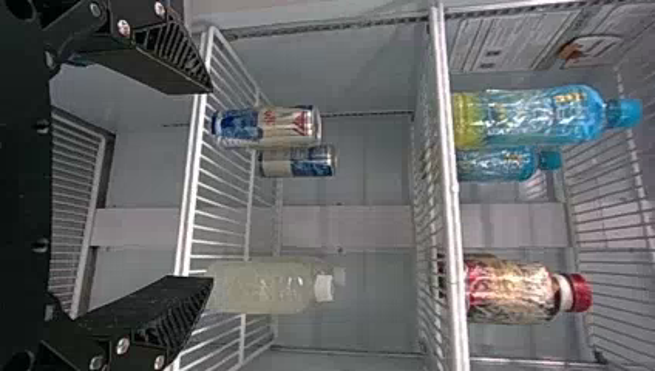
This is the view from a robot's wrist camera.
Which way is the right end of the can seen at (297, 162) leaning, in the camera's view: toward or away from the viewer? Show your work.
Ends: right (335, 160); left (258, 165)
Axis, left to right (right, down, forward): [0.98, -0.05, -0.17]
Result: toward
